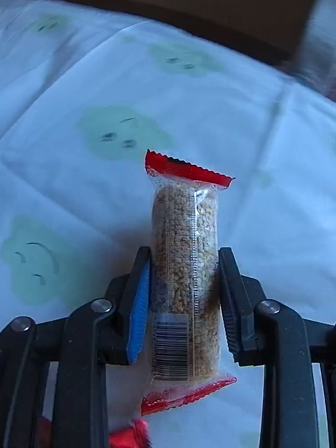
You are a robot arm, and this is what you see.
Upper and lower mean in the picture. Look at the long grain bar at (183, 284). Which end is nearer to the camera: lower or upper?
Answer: The lower end.
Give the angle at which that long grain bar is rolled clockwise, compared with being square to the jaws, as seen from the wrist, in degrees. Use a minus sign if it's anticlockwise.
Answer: 0
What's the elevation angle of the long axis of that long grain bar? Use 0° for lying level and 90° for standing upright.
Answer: 2°.
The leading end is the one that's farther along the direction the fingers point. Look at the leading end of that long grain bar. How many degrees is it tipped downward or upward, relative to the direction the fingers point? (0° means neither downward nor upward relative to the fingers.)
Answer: 46° upward.
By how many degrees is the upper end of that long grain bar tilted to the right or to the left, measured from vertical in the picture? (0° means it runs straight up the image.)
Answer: 0°.
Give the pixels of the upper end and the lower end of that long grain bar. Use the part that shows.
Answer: (184, 149) and (182, 416)
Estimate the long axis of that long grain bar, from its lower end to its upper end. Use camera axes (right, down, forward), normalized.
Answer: x=0.03, y=-0.93, z=0.36
